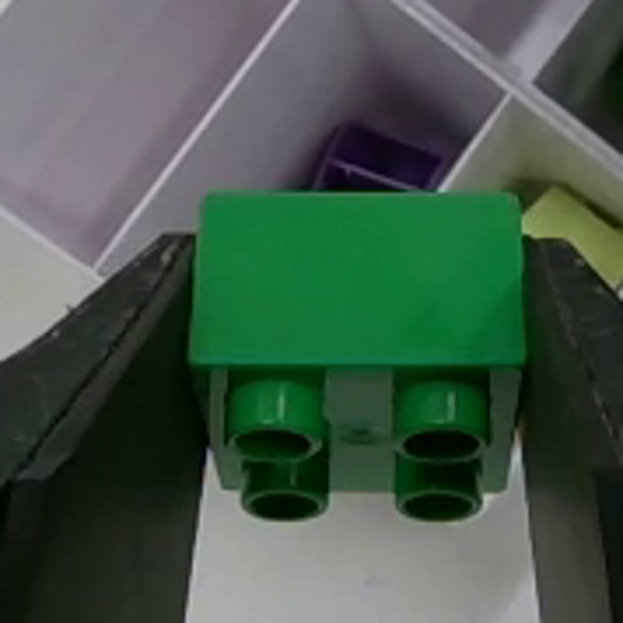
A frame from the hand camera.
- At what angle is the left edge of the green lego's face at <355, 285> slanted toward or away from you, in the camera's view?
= Away by 2 degrees.
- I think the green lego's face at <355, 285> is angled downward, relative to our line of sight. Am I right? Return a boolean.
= False
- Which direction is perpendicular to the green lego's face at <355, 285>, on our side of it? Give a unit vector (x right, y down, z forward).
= [-0.06, -0.45, -0.89]
